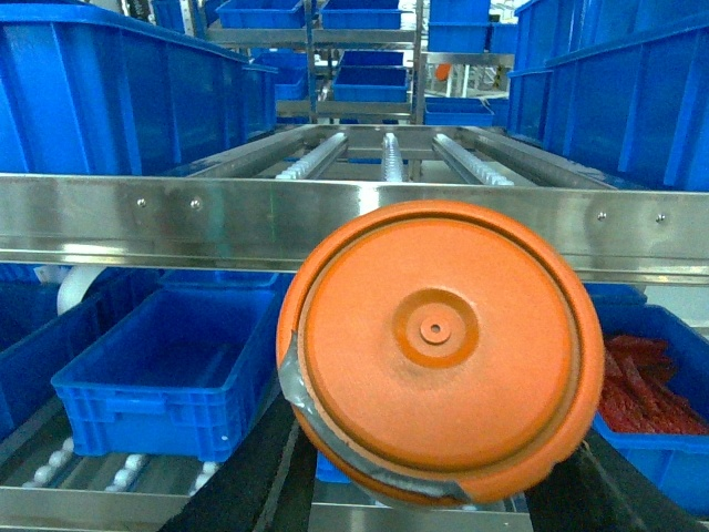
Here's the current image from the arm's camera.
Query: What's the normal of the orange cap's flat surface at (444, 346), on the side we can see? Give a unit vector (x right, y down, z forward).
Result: (-0.08, -0.20, -0.98)
